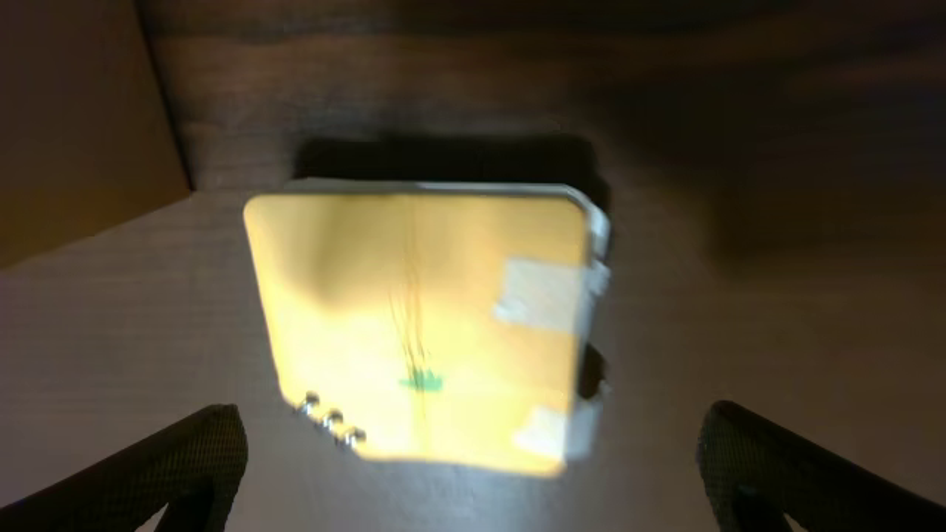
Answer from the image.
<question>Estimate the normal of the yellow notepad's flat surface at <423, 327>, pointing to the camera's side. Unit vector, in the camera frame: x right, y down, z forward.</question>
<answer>x=-0.10, y=0.37, z=-0.92</answer>
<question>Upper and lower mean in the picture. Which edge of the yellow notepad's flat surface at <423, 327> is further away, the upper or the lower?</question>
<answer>Lower</answer>
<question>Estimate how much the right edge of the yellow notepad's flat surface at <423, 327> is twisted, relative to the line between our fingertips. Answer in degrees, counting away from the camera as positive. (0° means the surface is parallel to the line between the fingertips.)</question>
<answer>-6</answer>
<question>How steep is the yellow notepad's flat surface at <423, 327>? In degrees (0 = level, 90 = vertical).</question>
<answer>1°</answer>
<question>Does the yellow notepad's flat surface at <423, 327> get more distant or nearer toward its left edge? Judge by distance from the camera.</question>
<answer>More distant</answer>
